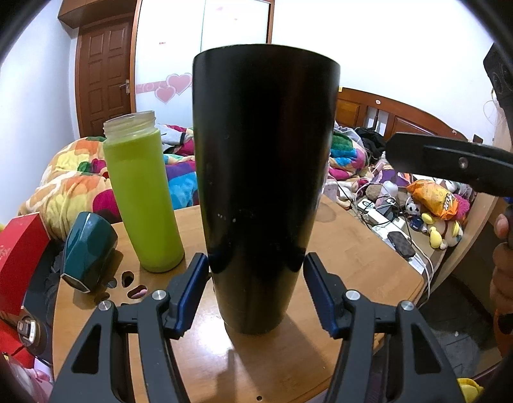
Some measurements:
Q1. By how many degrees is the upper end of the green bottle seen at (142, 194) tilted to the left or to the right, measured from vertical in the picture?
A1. 15 deg to the left

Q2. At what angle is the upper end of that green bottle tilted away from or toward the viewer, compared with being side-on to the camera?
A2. 28 deg toward the viewer

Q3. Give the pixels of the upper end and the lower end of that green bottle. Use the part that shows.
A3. (127, 114) and (168, 270)

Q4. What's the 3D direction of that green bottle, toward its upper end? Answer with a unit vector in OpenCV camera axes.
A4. x=0.03, y=-0.86, z=-0.51

